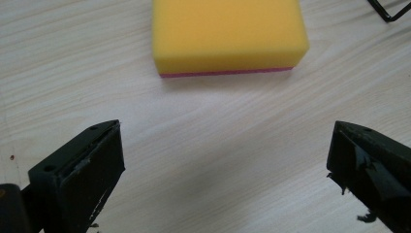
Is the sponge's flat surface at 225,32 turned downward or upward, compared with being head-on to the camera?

Upward

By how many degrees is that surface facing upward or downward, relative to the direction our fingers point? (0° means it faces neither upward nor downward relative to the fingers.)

Upward by 33 degrees

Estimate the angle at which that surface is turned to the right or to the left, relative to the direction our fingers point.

To the right by 1 degree

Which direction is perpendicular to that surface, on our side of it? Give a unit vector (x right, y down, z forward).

[0.01, -0.26, -0.97]

